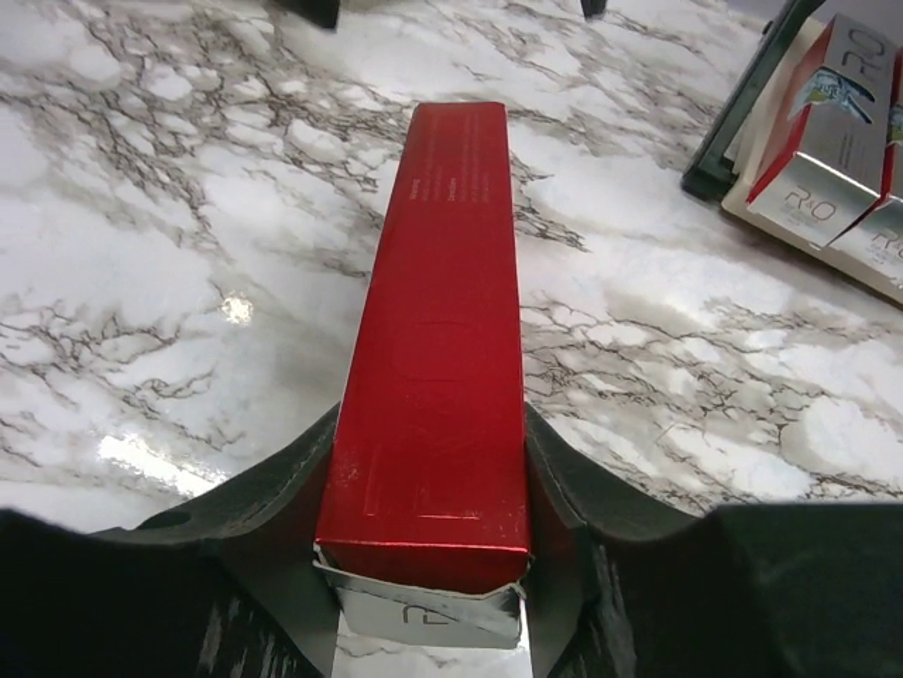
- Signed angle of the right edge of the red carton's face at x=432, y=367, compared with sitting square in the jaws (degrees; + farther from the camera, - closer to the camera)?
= 1
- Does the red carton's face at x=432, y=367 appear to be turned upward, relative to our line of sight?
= yes
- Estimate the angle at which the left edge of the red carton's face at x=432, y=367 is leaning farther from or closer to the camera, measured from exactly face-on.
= farther by 2°
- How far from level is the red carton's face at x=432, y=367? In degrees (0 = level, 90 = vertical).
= 17°
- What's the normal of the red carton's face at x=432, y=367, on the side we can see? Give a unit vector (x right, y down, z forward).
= x=0.00, y=-0.69, z=-0.72
